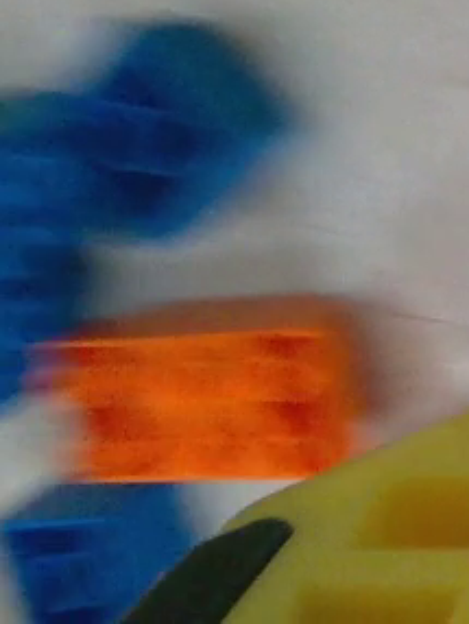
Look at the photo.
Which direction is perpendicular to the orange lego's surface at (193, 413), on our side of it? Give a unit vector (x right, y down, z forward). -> [-0.60, 0.34, -0.72]
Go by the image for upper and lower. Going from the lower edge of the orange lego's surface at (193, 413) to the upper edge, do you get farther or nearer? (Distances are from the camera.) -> nearer
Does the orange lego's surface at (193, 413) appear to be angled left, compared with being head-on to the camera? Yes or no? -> yes
